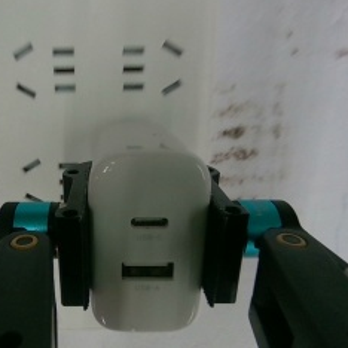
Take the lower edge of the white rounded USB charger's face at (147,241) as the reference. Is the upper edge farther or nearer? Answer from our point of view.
nearer

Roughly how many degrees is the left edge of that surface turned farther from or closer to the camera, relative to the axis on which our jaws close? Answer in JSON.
{"direction": "none", "degrees": 0}

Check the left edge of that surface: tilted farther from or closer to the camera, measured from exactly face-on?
closer

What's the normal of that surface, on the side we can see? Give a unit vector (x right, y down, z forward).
[0.21, 0.29, -0.93]

